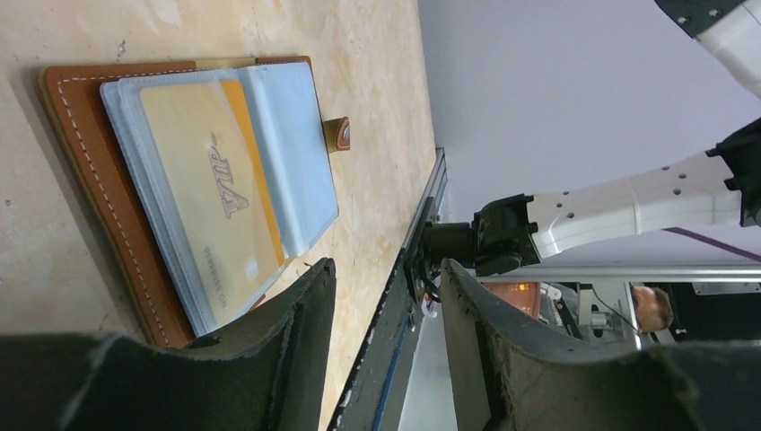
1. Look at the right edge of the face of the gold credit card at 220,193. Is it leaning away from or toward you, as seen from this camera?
away
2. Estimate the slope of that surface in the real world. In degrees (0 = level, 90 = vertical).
1 degree
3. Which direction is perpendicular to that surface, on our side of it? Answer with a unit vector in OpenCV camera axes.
(0.96, -0.05, -0.29)
